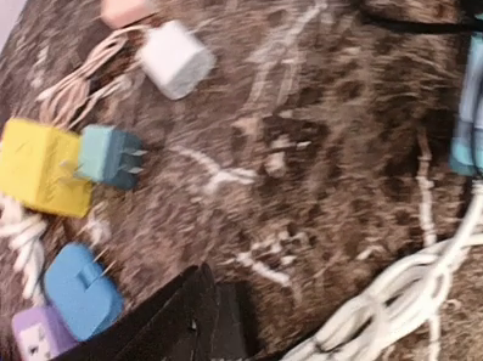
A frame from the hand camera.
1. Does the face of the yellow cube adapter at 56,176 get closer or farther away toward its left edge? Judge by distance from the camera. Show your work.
Normal (right, down, forward): [0.89, 0.11, -0.44]
Result: Closer.
